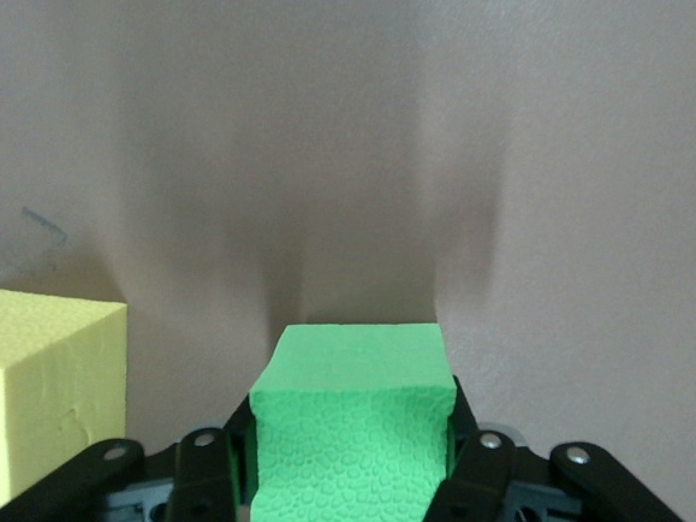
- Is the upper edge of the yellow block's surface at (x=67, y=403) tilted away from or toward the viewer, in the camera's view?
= toward the viewer
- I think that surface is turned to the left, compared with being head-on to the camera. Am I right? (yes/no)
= no
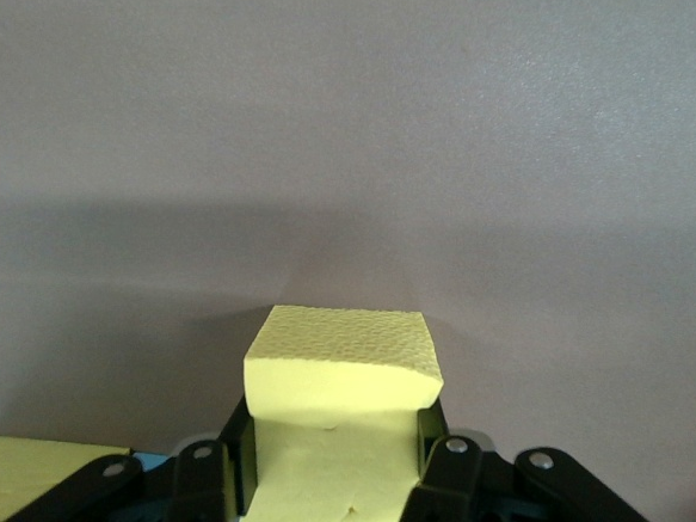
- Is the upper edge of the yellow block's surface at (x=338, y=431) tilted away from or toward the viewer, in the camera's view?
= toward the viewer
